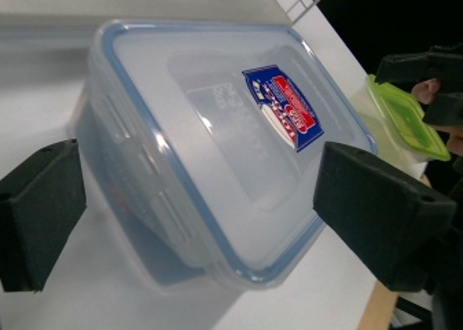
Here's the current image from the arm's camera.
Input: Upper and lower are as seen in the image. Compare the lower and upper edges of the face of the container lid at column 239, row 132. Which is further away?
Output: The upper edge
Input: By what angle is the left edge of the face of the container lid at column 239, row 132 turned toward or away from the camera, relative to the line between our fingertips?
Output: 31 degrees toward the camera
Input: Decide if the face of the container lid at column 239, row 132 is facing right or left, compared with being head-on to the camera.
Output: Right
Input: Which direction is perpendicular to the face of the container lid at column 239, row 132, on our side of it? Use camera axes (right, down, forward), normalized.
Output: (0.63, -0.42, -0.66)
